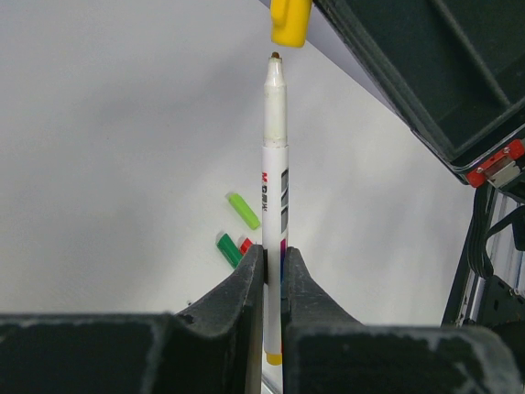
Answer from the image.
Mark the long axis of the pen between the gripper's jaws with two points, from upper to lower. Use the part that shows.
(276,52) and (271,365)
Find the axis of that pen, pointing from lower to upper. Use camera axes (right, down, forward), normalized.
x=0.01, y=-0.97, z=-0.23
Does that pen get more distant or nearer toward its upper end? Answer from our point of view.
Nearer
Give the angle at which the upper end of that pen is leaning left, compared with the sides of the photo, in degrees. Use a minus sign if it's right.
-1
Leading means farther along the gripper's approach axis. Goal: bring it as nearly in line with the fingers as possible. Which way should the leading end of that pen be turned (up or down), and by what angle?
Turn it 56 degrees down
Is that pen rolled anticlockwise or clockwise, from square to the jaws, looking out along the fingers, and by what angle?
3 degrees clockwise
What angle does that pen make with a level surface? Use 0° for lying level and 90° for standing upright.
40 degrees
